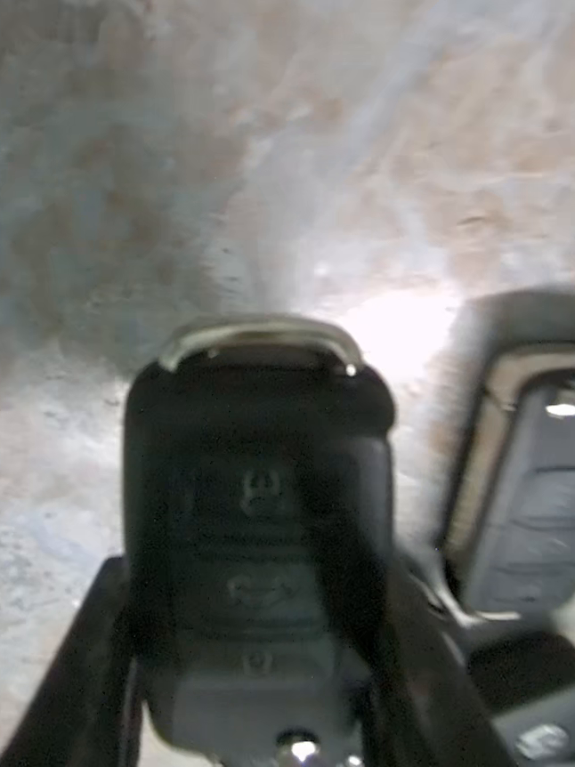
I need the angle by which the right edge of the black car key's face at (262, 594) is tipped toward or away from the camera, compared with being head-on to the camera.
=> 3 deg toward the camera.
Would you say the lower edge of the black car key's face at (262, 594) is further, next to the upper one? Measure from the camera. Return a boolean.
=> True
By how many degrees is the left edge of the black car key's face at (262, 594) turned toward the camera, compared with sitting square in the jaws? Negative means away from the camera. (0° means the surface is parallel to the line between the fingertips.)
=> -3
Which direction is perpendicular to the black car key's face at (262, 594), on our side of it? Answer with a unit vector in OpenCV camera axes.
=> (0.01, 0.40, -0.92)
